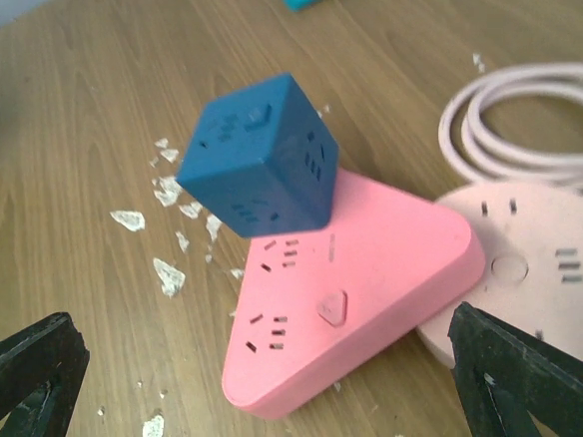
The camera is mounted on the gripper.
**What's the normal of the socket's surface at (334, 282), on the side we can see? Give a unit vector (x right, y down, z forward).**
x=-0.48, y=-0.51, z=-0.72

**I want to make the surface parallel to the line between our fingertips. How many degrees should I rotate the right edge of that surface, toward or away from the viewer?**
Turn it 31 degrees away from the viewer.

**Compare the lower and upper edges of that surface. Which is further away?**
Upper.

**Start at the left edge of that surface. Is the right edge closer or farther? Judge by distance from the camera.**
Closer.

